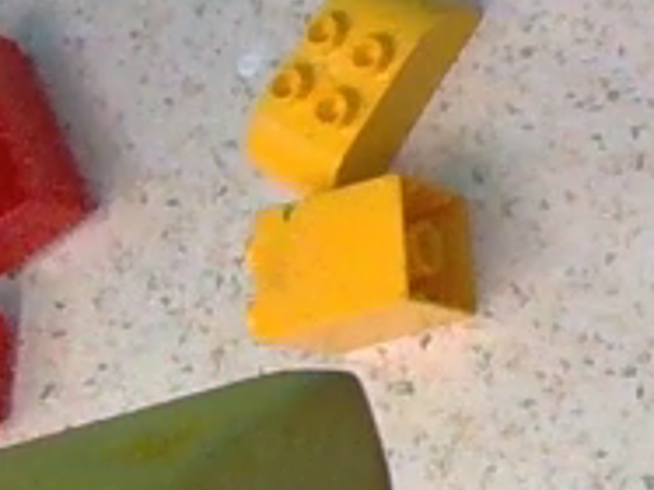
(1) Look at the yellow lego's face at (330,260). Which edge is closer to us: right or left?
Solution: Right.
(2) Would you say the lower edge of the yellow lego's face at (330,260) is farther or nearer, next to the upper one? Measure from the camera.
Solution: Nearer.
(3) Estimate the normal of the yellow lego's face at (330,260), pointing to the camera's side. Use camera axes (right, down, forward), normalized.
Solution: [-0.56, -0.19, -0.80]
